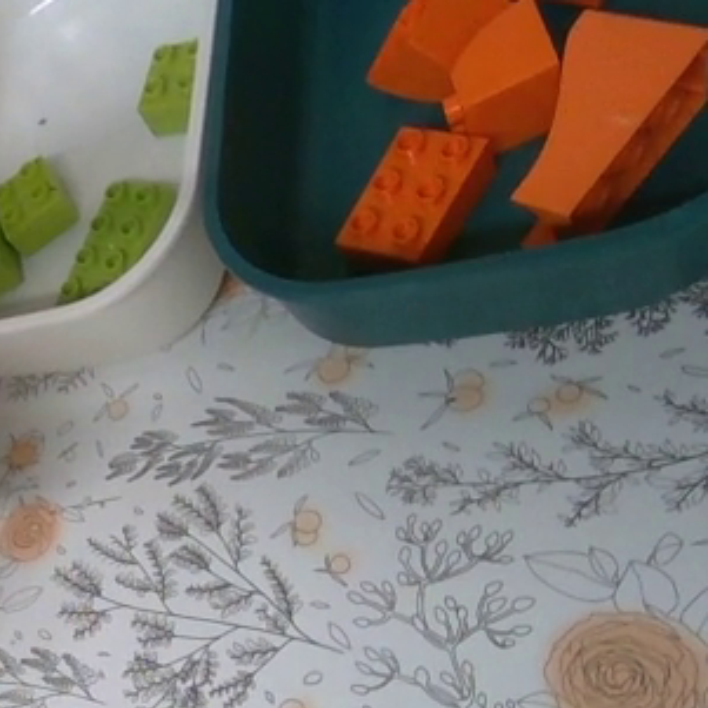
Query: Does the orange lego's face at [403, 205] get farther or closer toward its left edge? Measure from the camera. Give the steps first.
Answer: Normal (right, down, forward): [-0.24, -0.43, -0.87]
Result: Farther.
